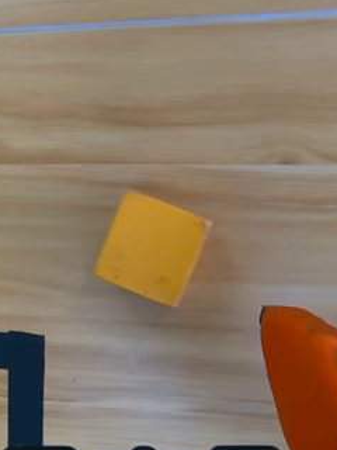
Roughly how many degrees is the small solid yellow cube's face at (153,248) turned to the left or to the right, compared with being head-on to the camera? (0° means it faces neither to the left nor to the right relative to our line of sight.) 5° left
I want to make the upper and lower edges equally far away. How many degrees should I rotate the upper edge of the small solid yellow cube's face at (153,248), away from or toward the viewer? turn it 2° away from the viewer
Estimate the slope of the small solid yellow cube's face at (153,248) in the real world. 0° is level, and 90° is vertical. 1°
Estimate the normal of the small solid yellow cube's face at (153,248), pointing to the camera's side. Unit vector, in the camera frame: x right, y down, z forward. (-0.06, -0.01, -1.00)
